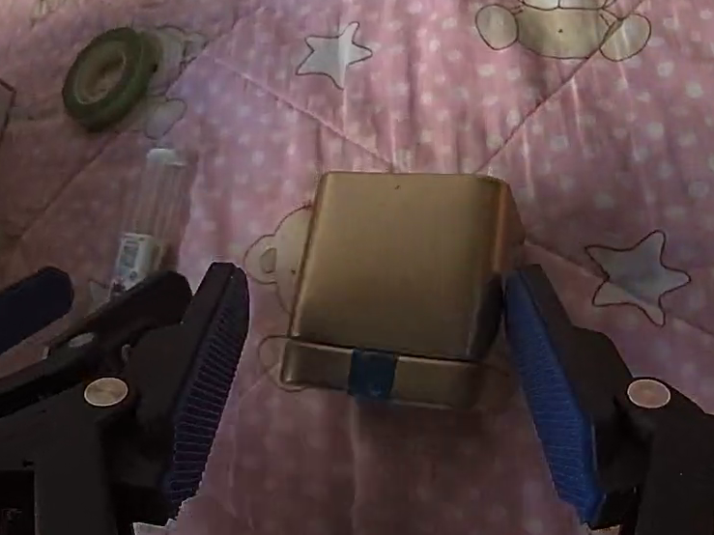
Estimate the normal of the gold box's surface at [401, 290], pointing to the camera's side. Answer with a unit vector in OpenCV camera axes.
[-0.35, -0.24, -0.91]

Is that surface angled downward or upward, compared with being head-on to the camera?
up

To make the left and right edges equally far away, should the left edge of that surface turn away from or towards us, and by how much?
turn it towards us by 17 deg

